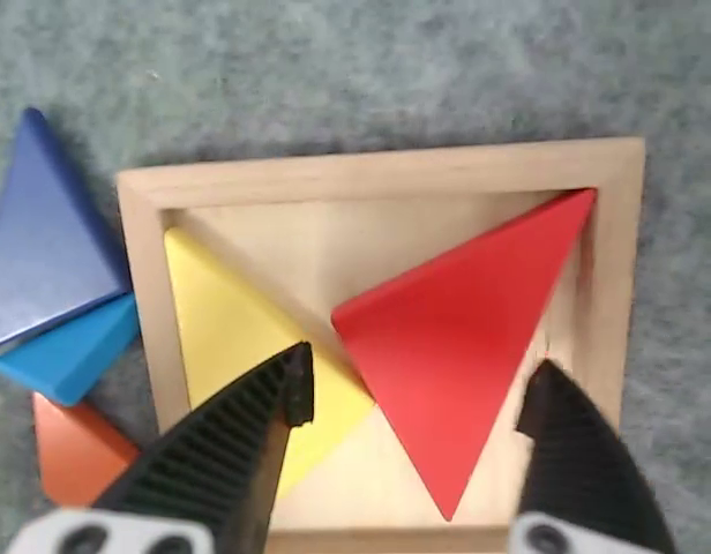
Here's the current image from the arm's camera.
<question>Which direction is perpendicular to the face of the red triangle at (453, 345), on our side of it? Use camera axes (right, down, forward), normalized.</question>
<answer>x=-0.04, y=0.28, z=-0.96</answer>
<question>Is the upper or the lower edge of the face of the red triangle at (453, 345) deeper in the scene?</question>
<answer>lower</answer>
